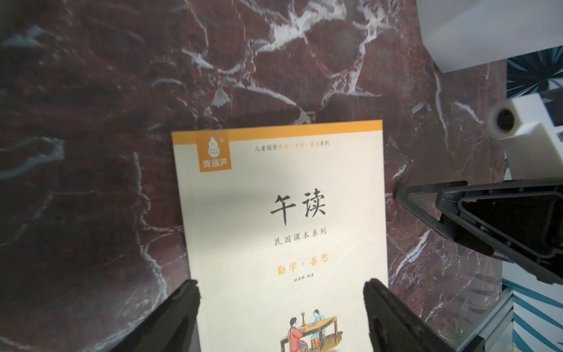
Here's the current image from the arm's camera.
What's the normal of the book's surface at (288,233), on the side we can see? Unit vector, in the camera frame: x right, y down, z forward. (0.48, 0.02, -0.88)
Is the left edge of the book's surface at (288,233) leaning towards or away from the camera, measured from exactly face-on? towards
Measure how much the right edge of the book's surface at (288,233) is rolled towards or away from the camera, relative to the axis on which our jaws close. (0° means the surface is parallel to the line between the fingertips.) 28° away
